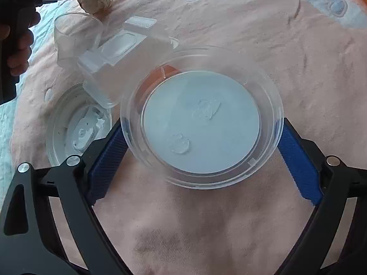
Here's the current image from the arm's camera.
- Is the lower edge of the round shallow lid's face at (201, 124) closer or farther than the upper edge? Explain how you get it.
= Normal (right, down, forward): [-0.19, -0.18, -0.97]
Result: closer
